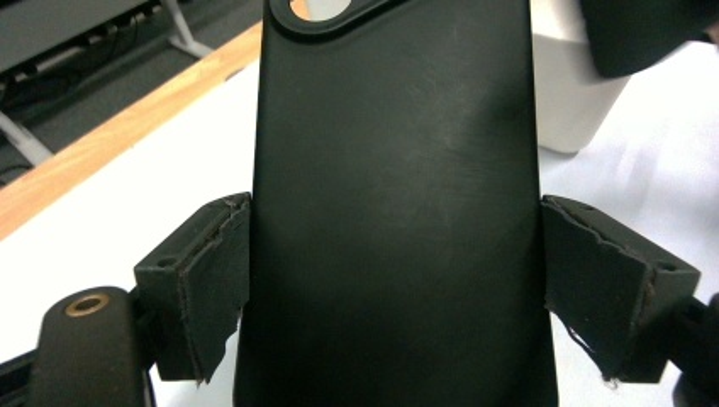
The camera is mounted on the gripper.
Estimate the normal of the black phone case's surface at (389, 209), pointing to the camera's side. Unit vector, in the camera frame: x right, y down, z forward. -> (-0.01, -0.14, -0.99)
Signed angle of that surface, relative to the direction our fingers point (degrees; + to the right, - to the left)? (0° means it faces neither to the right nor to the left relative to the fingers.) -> -1
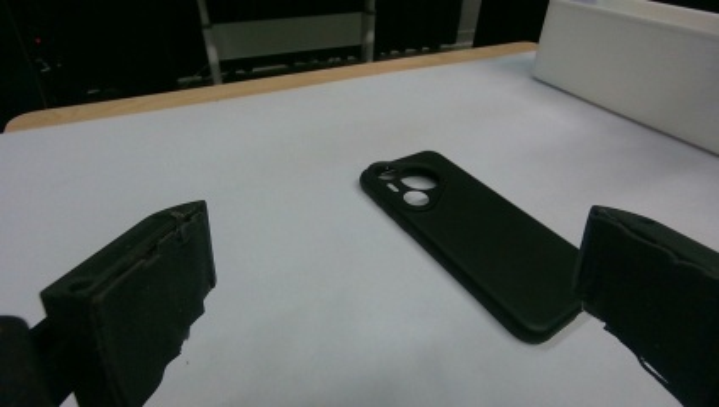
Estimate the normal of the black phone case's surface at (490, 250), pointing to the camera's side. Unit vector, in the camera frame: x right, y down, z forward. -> (0.04, -0.77, -0.64)
